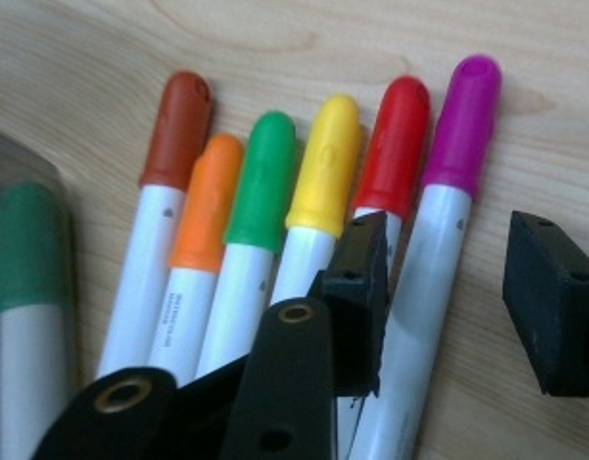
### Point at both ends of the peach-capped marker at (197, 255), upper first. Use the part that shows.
(224, 134) and (169, 385)

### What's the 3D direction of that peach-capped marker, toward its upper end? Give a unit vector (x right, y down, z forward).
x=0.15, y=-0.97, z=0.21

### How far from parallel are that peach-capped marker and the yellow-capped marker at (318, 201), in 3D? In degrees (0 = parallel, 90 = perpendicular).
8°.

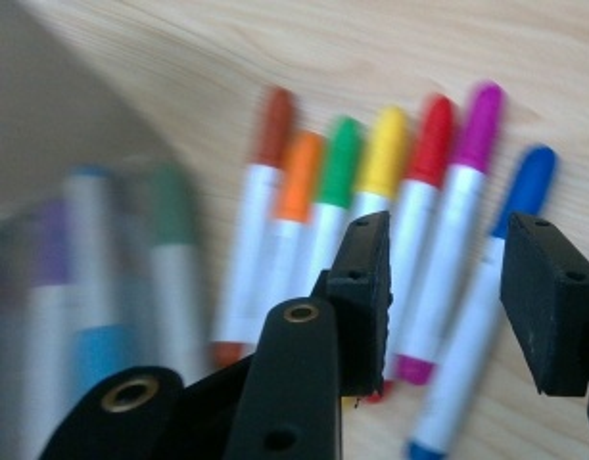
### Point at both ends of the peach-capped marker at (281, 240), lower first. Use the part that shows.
(248, 354) and (314, 133)

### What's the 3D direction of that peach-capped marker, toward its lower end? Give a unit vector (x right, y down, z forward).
x=-0.27, y=0.94, z=-0.20

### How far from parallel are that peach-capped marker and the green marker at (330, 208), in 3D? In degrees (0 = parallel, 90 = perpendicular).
2°.

